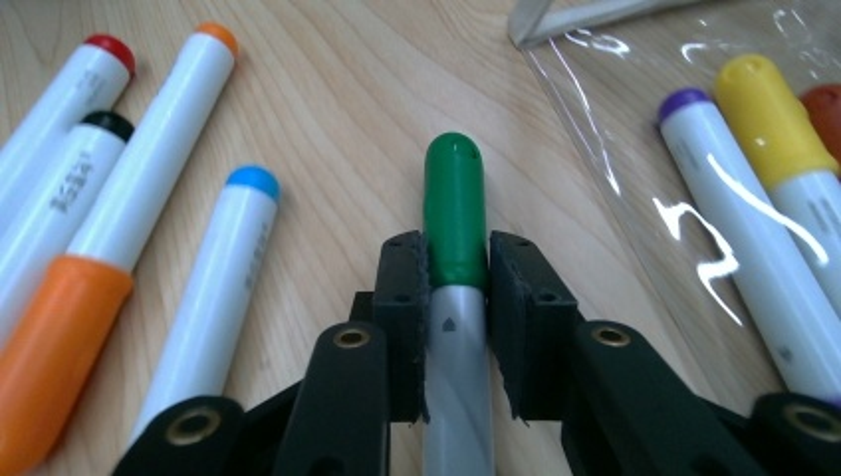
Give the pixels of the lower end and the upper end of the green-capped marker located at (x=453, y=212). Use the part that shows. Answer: (x=459, y=289) and (x=448, y=133)
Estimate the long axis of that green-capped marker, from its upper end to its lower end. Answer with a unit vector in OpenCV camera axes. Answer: x=0.02, y=0.88, z=-0.47
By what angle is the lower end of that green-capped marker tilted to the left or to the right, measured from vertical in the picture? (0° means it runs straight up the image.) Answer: right by 4°
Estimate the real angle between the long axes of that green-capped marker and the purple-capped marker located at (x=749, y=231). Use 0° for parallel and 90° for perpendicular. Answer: 4°
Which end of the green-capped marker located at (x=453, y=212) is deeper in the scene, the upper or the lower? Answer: upper
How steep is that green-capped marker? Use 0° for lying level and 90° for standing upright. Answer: 1°
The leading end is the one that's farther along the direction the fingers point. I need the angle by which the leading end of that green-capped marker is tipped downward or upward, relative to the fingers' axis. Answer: up by 44°
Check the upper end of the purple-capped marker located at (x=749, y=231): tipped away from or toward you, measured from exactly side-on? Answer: away
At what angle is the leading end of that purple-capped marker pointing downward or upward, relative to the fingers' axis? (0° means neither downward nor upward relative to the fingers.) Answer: up by 45°
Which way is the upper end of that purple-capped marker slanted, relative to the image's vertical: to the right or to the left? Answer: left
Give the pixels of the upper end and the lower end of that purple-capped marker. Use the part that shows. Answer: (x=679, y=90) and (x=835, y=398)
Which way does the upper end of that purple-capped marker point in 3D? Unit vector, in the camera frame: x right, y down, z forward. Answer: x=-0.08, y=-0.88, z=0.46
